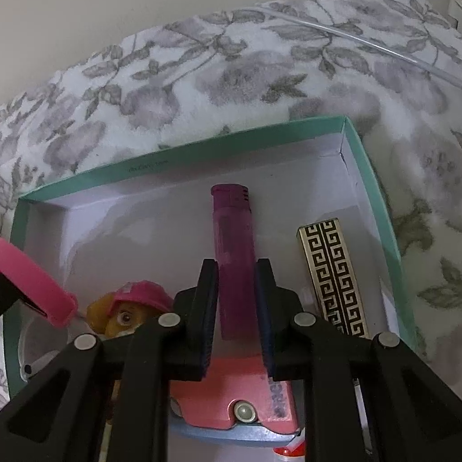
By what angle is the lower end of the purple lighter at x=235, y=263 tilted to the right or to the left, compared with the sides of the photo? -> 6° right.
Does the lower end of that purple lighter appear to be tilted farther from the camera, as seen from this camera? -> No.
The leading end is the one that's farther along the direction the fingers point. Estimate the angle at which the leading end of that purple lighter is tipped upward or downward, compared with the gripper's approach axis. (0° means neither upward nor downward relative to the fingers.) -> 43° up.
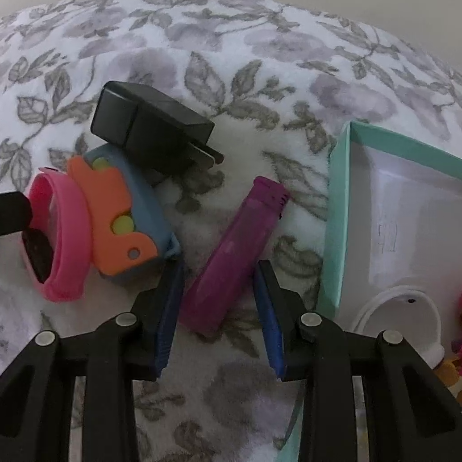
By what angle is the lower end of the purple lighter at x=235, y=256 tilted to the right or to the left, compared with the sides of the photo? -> 32° left.
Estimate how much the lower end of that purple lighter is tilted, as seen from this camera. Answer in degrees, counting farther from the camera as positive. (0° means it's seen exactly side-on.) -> -13
